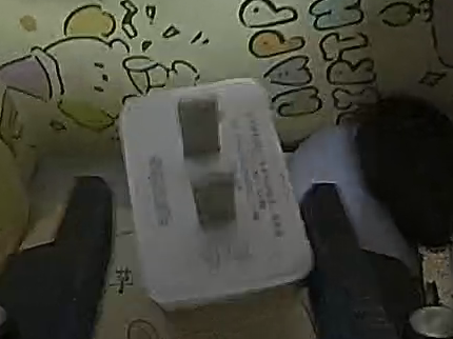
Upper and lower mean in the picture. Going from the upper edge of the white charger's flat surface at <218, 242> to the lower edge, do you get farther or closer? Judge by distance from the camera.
closer
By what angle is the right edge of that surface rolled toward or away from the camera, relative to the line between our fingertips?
toward the camera by 5 degrees
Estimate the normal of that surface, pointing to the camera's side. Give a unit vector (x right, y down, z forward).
x=-0.03, y=-0.38, z=-0.93
